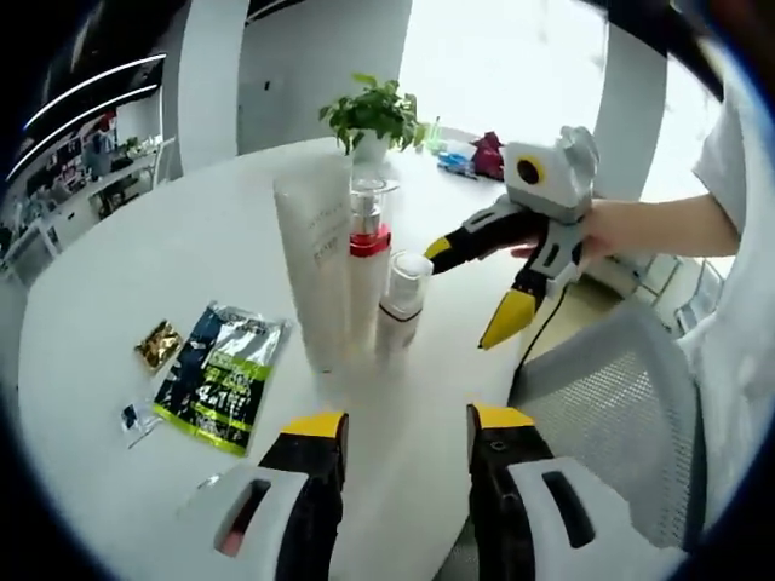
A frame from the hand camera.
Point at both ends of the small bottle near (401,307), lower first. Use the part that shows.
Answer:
(386,361) and (416,253)
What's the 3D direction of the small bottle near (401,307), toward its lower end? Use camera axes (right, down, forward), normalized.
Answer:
[-0.19, 0.82, 0.54]
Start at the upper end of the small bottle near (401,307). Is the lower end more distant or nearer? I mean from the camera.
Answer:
More distant
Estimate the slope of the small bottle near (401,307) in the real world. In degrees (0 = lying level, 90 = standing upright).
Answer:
82 deg
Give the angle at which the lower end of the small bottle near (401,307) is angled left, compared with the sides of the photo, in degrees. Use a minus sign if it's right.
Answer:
16
